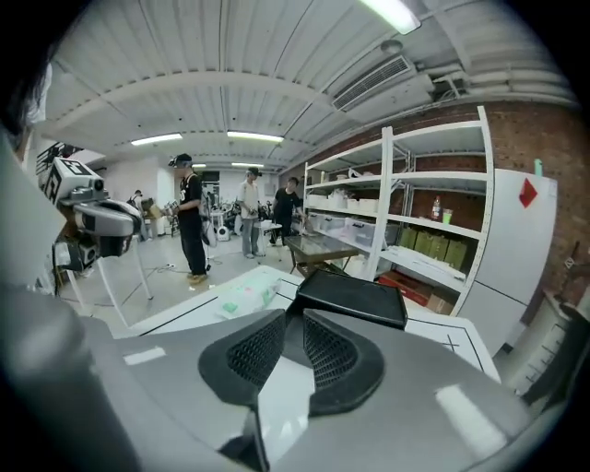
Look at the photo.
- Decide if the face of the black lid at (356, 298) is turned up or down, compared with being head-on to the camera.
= up
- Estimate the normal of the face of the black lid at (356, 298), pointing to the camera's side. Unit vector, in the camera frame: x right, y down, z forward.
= (0.04, -0.96, -0.28)
